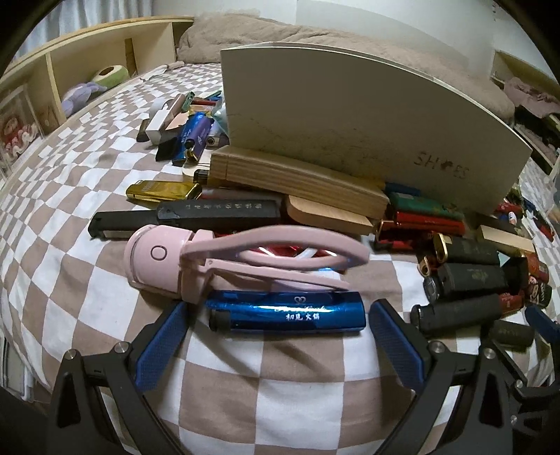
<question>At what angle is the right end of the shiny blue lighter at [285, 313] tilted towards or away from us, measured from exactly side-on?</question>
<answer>4° away.</answer>
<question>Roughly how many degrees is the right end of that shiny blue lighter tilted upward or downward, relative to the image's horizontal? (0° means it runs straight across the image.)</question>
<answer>0°.</answer>
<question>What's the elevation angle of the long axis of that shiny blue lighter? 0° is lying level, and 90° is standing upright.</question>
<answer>0°.</answer>
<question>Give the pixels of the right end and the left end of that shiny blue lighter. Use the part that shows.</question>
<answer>[365, 310] and [205, 310]</answer>
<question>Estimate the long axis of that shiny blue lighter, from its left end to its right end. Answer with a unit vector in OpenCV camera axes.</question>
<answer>(1.00, 0.02, 0.02)</answer>
